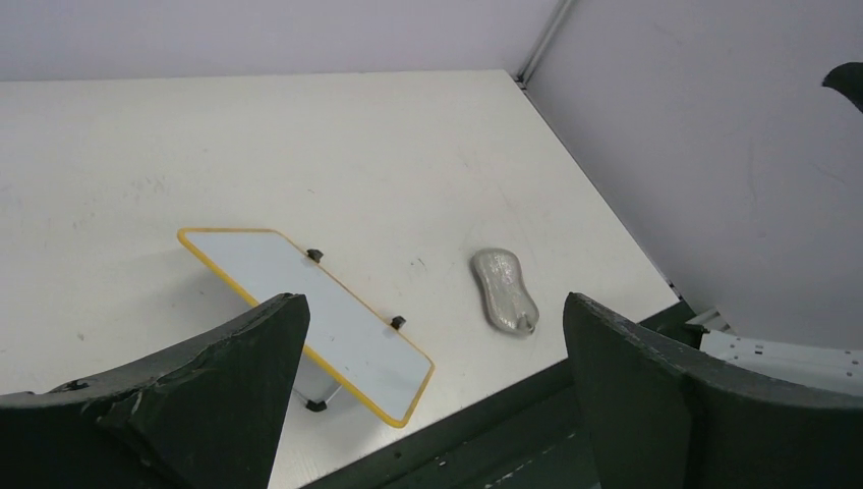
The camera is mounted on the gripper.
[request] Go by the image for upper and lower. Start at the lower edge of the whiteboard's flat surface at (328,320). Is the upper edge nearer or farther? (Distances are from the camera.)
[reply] Farther
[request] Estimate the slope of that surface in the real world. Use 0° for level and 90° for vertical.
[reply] 47°
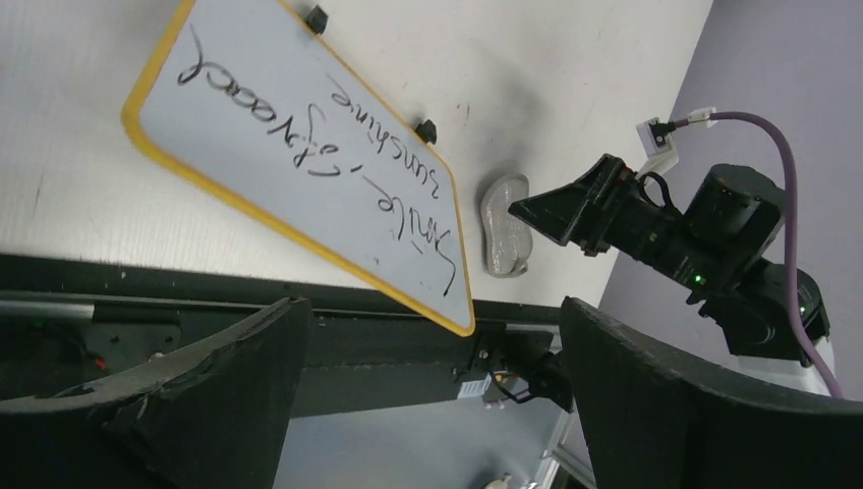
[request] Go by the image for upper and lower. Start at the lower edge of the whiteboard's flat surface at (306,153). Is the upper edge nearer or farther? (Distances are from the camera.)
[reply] Farther
